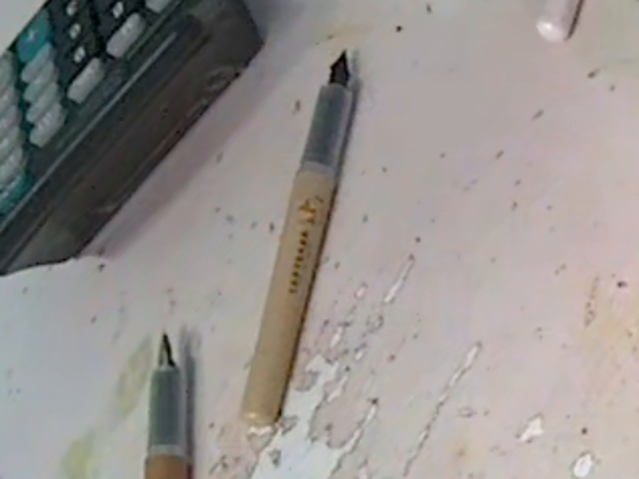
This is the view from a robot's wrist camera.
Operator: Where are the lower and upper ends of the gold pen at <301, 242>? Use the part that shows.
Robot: <257, 429> and <345, 56>
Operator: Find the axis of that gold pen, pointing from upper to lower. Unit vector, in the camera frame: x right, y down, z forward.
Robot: [-0.23, 0.94, -0.27]
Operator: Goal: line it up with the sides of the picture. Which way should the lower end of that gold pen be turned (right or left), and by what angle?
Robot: Turn it 13° right.
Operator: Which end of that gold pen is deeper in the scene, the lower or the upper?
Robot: Upper.
